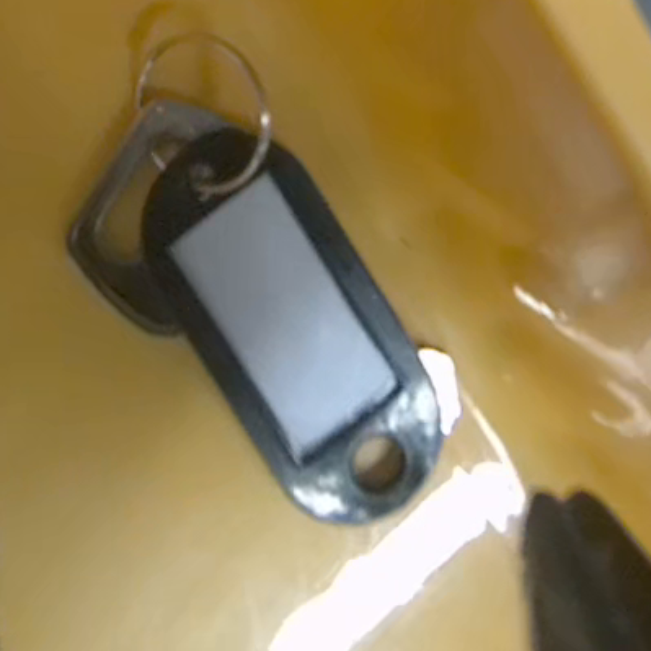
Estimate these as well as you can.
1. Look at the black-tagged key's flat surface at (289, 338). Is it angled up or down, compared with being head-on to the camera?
down
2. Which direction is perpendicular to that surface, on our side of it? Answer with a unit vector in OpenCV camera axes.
(0.18, 0.34, -0.92)
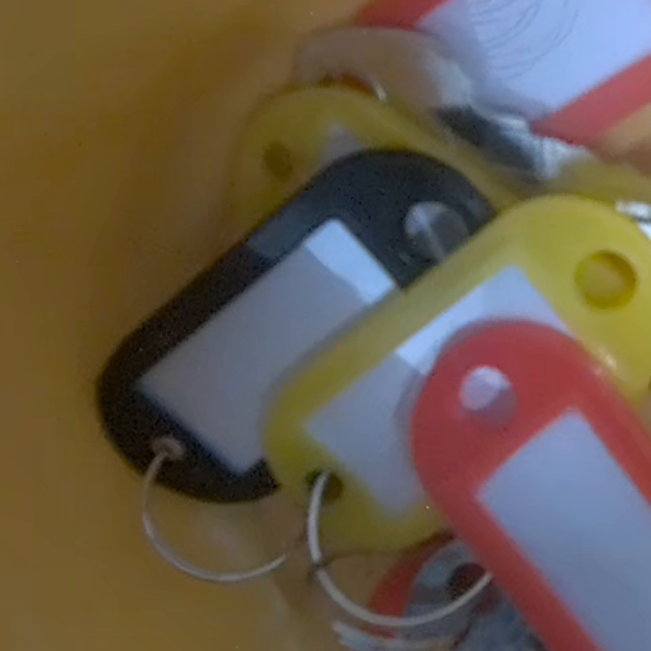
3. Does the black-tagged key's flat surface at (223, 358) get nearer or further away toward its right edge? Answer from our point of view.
nearer
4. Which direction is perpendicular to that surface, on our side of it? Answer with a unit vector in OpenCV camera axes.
(-0.38, 0.29, -0.88)
